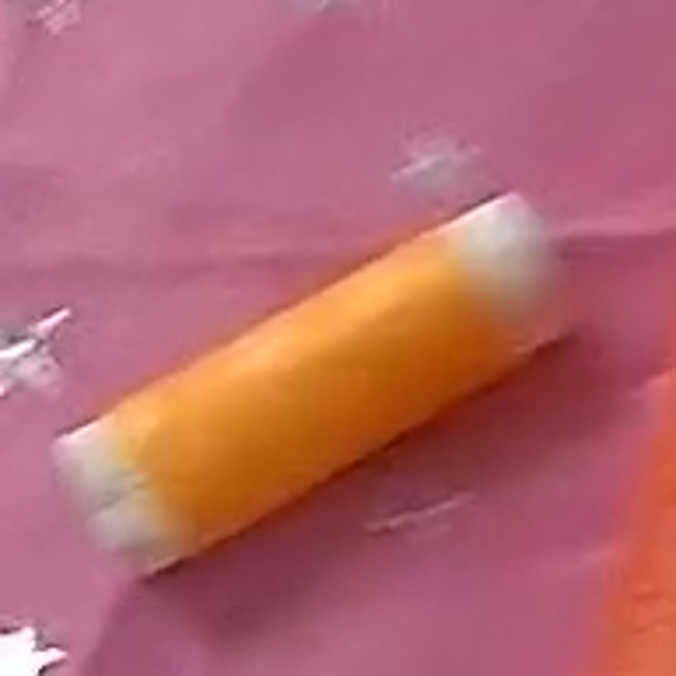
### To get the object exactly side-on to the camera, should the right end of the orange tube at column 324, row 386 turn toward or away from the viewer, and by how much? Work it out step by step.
Ends: right column 563, row 250; left column 87, row 522
Axis, left to right (right, down, forward): (0.87, -0.49, 0.02)
Result: 0°

